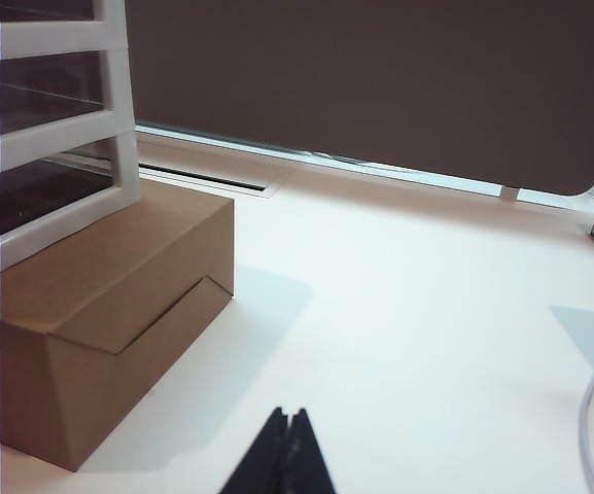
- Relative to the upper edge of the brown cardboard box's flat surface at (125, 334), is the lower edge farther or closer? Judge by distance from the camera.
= farther
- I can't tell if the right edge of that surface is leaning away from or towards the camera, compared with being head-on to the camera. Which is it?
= away from the camera
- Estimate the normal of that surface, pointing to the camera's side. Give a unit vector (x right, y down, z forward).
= [0.93, 0.22, -0.30]
